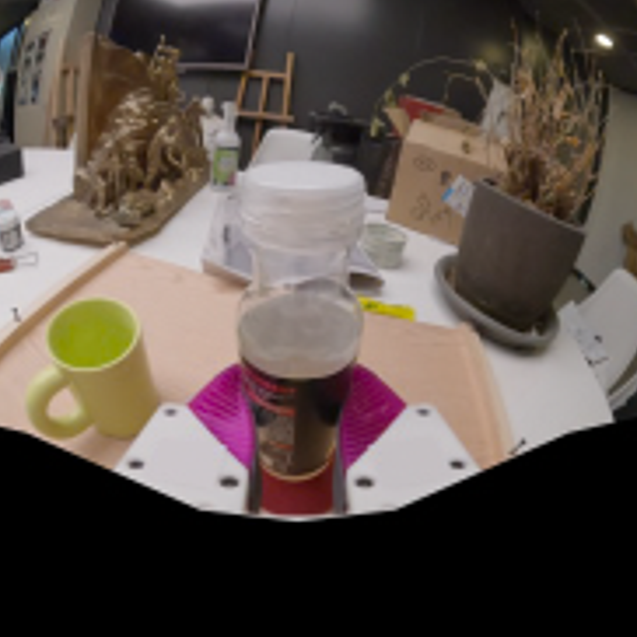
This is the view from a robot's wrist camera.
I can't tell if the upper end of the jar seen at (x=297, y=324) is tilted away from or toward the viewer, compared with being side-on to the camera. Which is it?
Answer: Toward the viewer
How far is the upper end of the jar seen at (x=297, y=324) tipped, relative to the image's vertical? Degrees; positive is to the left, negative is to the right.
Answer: 1
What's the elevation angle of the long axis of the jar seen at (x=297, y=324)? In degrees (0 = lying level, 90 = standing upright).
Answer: 79°
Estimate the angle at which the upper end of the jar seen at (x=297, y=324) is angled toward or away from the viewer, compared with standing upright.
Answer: 4° away from the viewer
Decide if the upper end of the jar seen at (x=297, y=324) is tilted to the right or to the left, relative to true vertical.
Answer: To the left
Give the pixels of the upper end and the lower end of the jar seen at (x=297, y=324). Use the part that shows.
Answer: (x=295, y=163) and (x=300, y=481)
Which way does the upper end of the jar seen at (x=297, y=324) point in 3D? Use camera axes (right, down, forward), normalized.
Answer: x=0.02, y=-0.83, z=-0.56
